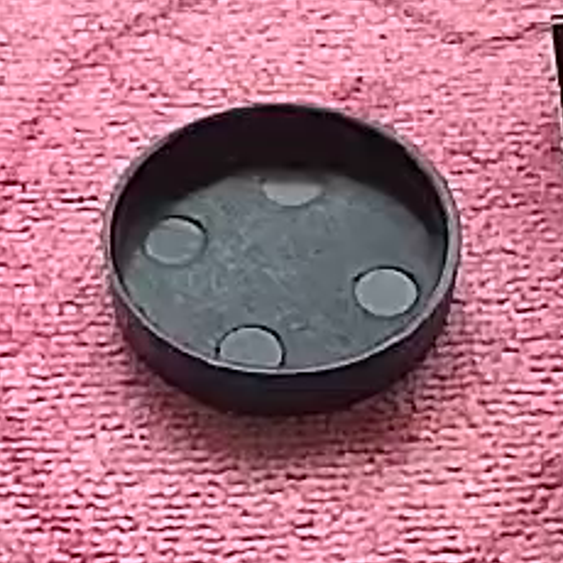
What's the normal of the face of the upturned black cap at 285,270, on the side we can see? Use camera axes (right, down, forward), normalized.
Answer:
(-0.02, -0.61, -0.79)
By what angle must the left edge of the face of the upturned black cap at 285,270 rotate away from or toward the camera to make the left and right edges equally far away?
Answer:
turn it 1 deg toward the camera
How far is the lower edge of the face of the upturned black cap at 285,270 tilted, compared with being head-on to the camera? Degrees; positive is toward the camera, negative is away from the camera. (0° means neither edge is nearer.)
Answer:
38
